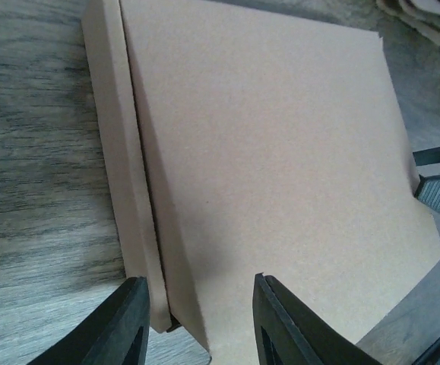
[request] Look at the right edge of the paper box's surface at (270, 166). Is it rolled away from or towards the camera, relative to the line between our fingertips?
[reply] Away from the camera
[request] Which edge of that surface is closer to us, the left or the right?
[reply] The left edge
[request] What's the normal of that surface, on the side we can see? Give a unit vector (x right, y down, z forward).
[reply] (0.57, -0.18, -0.80)
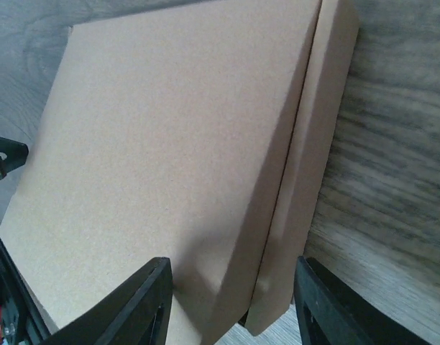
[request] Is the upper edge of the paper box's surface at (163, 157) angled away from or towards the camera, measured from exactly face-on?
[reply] Away from the camera
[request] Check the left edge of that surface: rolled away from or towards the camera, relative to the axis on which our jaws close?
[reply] Away from the camera
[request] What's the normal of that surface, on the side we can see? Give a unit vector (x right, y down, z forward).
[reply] (-0.58, -0.22, -0.78)
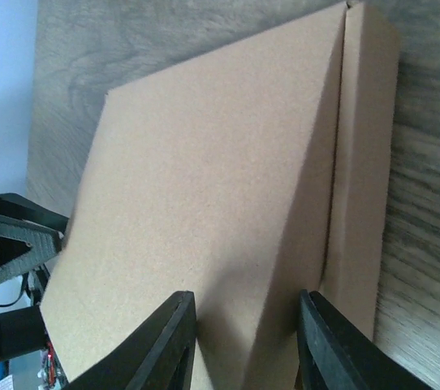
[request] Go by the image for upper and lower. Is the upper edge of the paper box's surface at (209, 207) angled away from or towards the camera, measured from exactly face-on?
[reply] Away from the camera
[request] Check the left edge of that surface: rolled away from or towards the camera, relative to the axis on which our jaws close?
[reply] Away from the camera
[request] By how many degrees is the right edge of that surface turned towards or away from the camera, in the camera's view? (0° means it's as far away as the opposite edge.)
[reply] Towards the camera by 51 degrees
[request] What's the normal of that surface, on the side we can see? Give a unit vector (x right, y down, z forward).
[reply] (-0.73, -0.28, -0.62)
